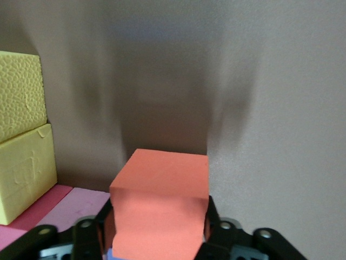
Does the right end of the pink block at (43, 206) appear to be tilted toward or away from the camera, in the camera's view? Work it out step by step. Ends: right (67, 183); left (14, 233)
Axis, left to right (right, down, forward): x=0.13, y=-0.33, z=0.94
Result: Away from the camera.
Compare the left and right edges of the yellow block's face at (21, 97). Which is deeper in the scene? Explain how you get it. Normal (right, down, forward): x=0.99, y=0.12, z=-0.11
Result: The right edge.
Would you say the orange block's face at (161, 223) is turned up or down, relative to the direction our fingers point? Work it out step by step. Normal (right, down, forward): x=-0.11, y=0.29, z=-0.95
Fingers: x=0.01, y=-0.08, z=1.00
Result: Down.
